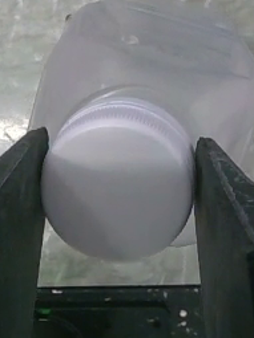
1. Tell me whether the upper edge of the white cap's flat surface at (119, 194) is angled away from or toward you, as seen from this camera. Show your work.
Normal (right, down, forward): x=-0.02, y=0.23, z=-0.97
Result: toward me
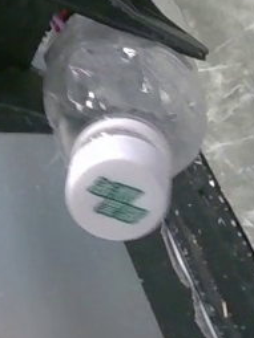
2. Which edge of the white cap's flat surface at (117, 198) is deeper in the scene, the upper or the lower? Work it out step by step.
Normal (right, down, forward): x=0.05, y=0.50, z=-0.86
Result: the lower edge
